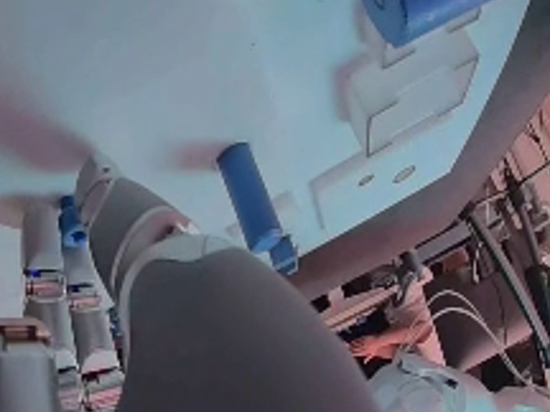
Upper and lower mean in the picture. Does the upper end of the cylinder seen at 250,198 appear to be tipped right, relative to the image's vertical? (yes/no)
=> no
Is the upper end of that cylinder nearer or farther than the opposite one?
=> farther
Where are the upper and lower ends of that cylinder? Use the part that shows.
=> 229,147 and 270,249
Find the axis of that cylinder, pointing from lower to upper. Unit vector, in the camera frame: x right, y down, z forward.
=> [-0.42, -0.80, 0.43]
